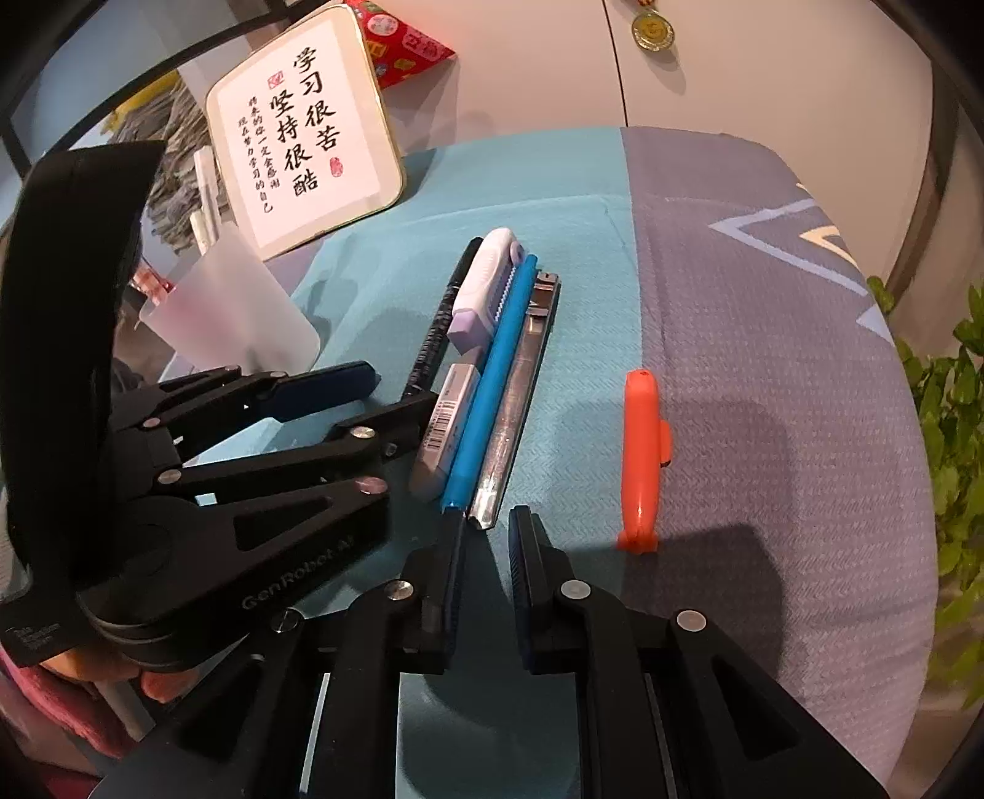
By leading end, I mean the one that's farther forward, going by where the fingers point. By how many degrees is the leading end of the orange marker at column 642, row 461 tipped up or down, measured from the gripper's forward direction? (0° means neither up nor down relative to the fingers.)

50 degrees up.

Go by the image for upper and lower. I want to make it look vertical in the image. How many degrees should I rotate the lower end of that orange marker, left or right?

Turn it 2 degrees right.

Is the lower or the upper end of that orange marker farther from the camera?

Upper.

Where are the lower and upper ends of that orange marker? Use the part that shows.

column 635, row 553 and column 643, row 369

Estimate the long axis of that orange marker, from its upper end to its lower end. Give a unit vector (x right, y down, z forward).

x=-0.19, y=0.86, z=-0.47

